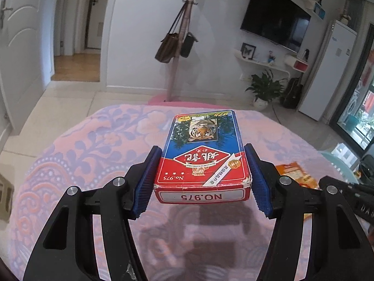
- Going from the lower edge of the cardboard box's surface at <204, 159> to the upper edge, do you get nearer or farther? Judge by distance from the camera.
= farther
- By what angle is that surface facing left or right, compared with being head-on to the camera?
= 9° left
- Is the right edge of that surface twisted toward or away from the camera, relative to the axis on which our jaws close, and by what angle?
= 7° toward
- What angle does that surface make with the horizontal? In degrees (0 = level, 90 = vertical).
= 22°
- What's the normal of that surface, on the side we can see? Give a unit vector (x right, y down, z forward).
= (-0.16, -0.78, -0.60)
